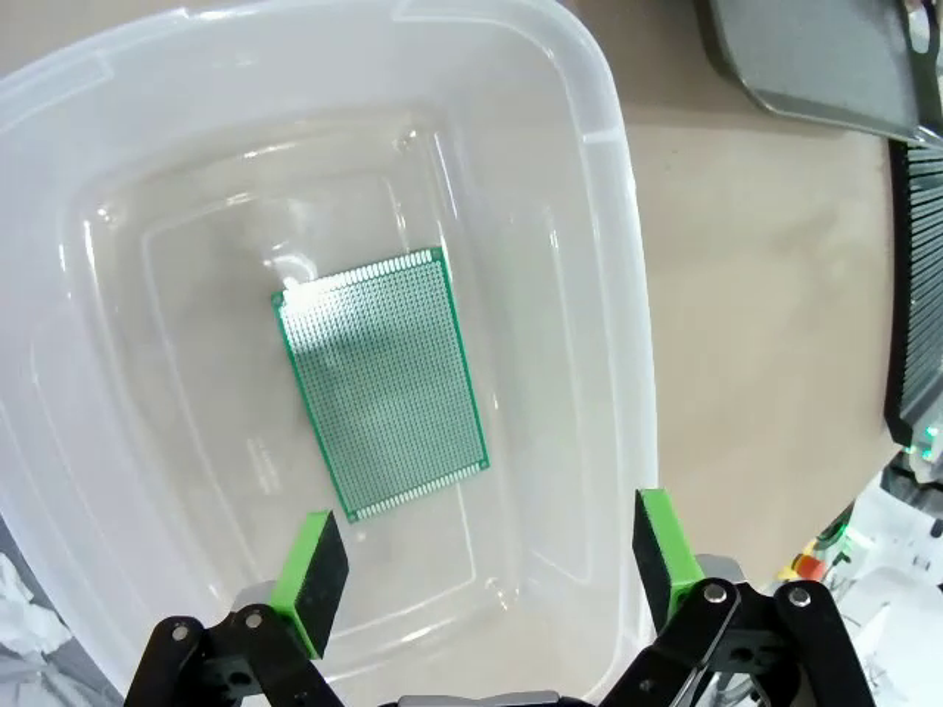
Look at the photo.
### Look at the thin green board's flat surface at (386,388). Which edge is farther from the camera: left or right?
the right edge

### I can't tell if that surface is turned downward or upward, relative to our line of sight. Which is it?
downward

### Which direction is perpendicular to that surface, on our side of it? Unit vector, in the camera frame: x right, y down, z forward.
[0.40, 0.22, -0.89]

